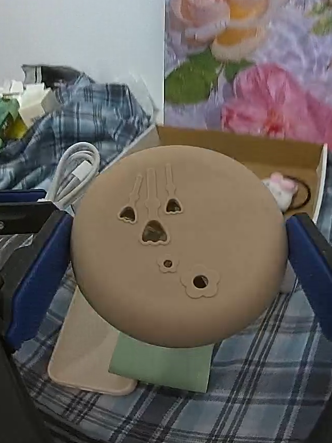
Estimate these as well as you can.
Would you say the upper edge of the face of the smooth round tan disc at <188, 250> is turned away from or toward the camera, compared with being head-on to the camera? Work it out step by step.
Normal (right, down, forward): (0.01, -0.40, -0.91)
Result: Away
